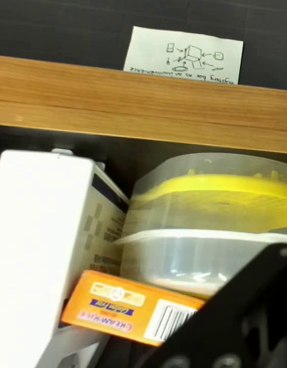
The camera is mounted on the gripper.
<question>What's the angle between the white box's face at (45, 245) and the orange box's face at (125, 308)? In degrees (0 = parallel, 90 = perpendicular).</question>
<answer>3°.</answer>
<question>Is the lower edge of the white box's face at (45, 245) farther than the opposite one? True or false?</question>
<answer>False.</answer>
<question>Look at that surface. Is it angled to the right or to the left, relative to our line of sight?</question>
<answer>Left.</answer>
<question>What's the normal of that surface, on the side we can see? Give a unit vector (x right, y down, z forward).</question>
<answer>[-0.20, -0.28, -0.94]</answer>
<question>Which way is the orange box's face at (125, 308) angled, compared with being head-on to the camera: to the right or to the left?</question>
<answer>Left.</answer>
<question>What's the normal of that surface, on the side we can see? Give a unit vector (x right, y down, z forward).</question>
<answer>[-0.16, -0.30, -0.94]</answer>
